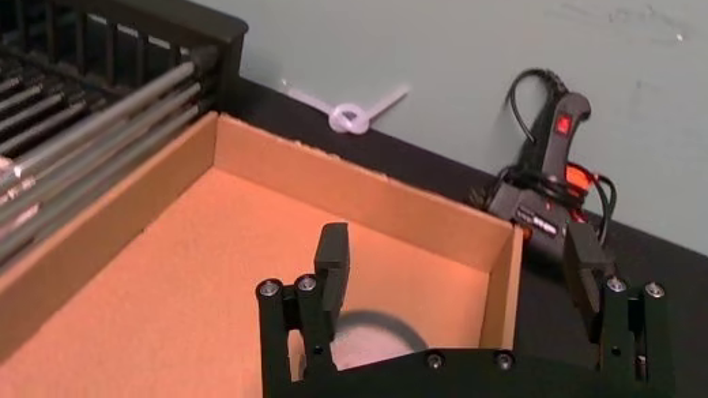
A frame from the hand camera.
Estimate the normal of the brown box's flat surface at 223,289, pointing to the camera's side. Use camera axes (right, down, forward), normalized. x=0.18, y=-0.74, z=-0.65
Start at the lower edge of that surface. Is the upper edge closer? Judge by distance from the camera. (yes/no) no
